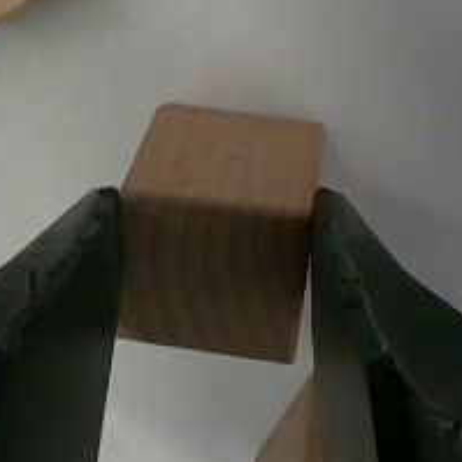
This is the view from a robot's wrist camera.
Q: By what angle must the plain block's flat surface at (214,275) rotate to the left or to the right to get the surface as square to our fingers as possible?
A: turn it 6 degrees to the right
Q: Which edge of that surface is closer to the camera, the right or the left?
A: the right edge
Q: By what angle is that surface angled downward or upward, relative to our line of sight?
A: 35 degrees downward
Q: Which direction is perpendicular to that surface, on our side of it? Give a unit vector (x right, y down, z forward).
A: x=-0.13, y=0.53, z=-0.84
